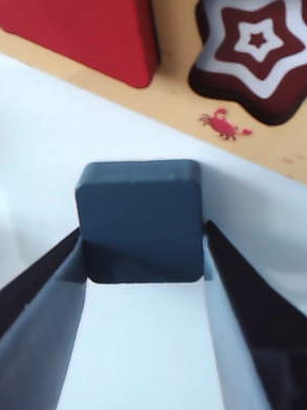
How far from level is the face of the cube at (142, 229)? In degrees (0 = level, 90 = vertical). 4 degrees.
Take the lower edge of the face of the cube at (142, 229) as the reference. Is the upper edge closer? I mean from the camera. Yes.
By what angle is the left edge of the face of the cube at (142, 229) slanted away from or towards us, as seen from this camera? 6 degrees away.
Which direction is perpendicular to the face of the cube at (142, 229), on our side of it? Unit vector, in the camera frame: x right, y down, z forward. [-0.08, 0.50, -0.86]
